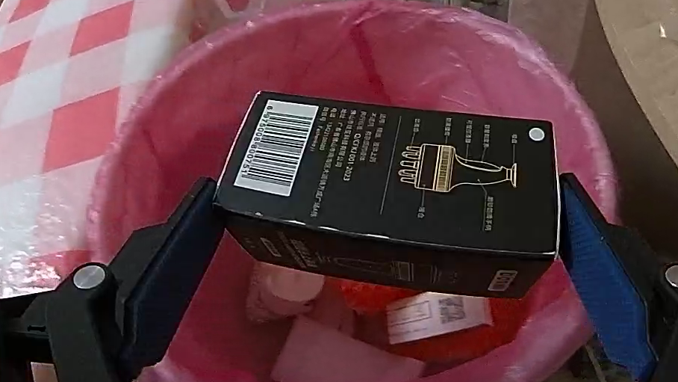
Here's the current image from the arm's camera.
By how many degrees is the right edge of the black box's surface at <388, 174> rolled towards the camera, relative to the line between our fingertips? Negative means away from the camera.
3
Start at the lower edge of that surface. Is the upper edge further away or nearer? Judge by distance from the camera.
further away
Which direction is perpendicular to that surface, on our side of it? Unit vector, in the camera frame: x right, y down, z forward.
(-0.14, -0.44, -0.88)
